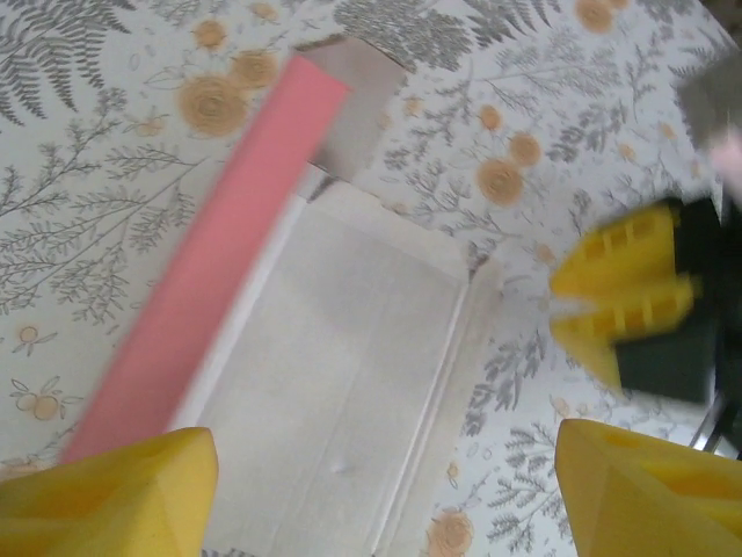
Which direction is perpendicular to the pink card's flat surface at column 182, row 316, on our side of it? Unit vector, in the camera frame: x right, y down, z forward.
[0.28, -0.12, -0.95]
